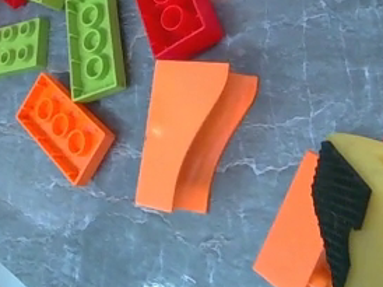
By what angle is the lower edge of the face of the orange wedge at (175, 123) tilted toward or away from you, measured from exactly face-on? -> 8° toward me.
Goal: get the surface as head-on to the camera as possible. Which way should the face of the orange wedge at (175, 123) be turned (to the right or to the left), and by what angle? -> Turn it 32° to the right.
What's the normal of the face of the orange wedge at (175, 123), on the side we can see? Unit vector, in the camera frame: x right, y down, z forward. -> [-0.50, -0.09, -0.86]
